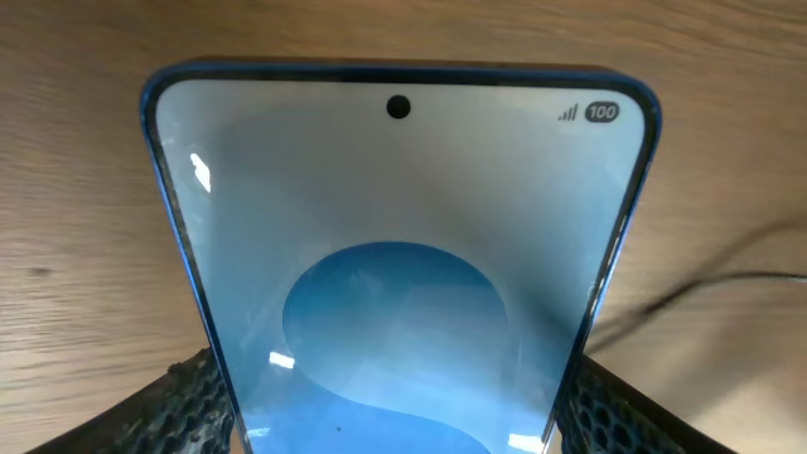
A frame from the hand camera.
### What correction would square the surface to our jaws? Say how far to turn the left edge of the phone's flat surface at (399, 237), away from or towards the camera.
0 deg

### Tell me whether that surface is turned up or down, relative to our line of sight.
down

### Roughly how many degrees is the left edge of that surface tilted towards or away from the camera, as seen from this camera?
1 deg away from the camera

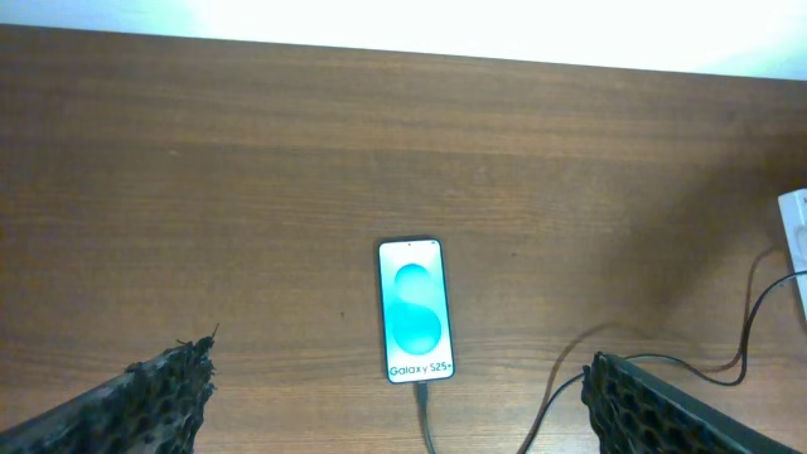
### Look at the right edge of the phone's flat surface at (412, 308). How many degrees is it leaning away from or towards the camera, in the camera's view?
8 deg away from the camera

